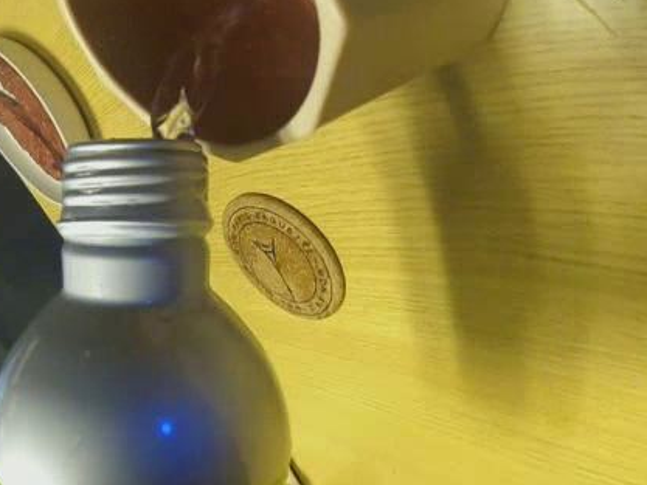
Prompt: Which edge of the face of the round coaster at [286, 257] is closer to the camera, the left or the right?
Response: Right.

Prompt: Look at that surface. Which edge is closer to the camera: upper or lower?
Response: Upper.

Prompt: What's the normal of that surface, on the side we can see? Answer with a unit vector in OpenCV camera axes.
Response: (-0.59, 0.45, -0.67)

